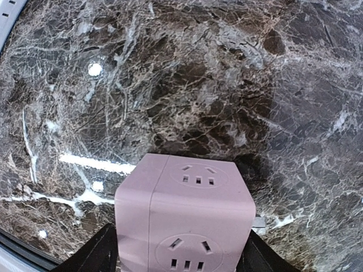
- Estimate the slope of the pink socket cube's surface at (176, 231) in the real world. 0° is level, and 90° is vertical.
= 3°
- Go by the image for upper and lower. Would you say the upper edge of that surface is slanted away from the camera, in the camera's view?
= no
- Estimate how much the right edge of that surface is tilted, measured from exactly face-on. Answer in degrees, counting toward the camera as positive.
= 6
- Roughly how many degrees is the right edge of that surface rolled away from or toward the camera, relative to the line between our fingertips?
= toward by 5°
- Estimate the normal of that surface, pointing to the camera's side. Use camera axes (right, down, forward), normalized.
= x=-0.06, y=0.16, z=-0.99
